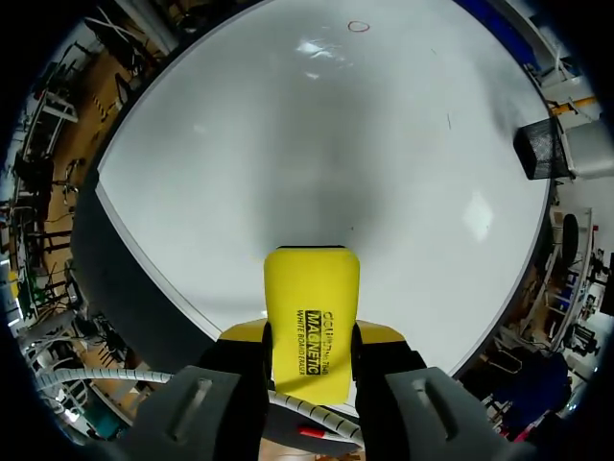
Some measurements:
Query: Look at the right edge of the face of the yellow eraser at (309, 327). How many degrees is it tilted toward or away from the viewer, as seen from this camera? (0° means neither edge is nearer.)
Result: 1 degree toward
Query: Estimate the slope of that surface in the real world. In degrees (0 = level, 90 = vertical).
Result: 6 degrees
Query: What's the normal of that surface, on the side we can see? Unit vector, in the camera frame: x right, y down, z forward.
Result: (-0.03, -0.03, -1.00)
